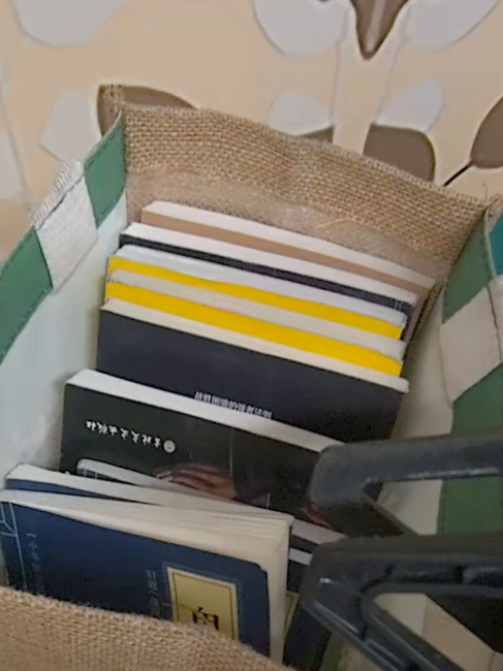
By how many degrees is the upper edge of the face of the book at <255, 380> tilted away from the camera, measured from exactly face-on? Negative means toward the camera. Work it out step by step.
Normal (right, down, forward): [-0.10, 0.19, -0.98]
Result: -14

